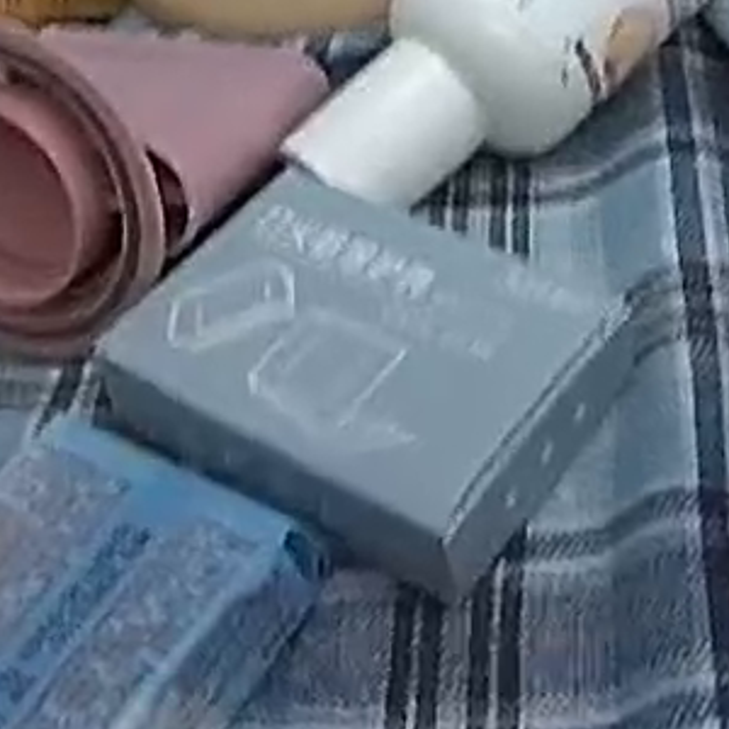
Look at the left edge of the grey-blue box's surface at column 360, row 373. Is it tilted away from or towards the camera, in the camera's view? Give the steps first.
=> Normal (right, down, forward): [-0.17, -0.64, -0.75]
Result: Away.
